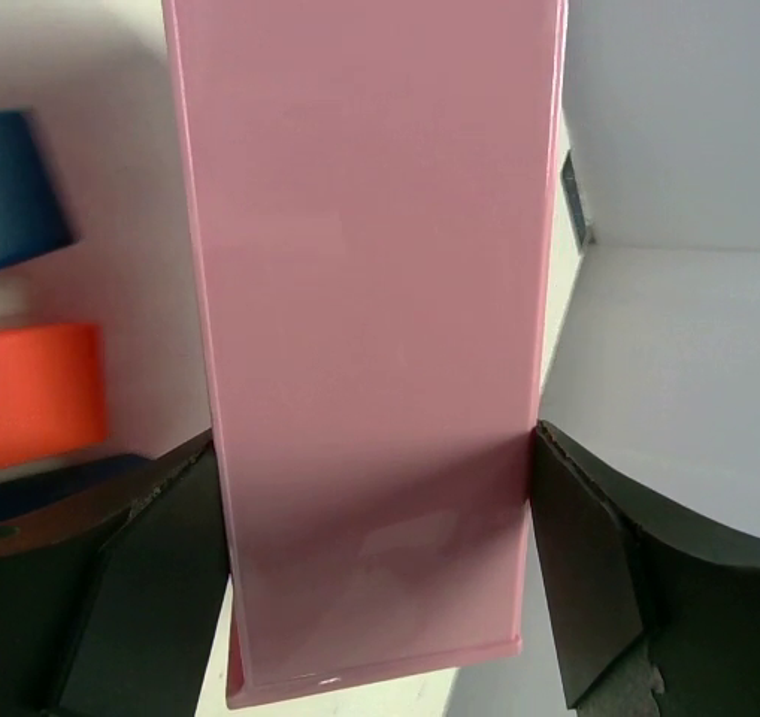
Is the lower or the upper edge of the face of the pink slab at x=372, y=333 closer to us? upper
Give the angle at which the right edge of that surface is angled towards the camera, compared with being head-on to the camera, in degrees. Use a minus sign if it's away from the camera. -7
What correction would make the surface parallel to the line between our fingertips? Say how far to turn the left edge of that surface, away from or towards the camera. turn it away from the camera by 11°
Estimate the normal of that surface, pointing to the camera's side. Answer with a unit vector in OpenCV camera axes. x=0.13, y=0.29, z=-0.95
